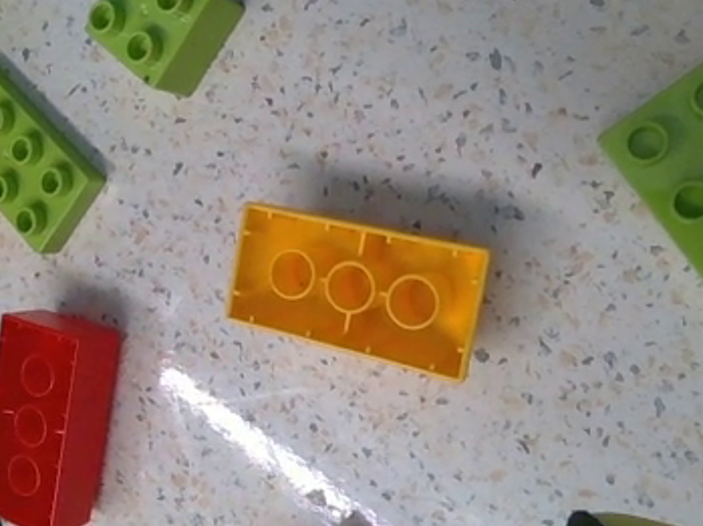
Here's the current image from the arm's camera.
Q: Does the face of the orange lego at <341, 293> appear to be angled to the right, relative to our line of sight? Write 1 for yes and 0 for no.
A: 0
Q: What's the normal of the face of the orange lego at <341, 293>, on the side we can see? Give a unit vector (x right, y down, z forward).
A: x=-0.31, y=-0.07, z=-0.95
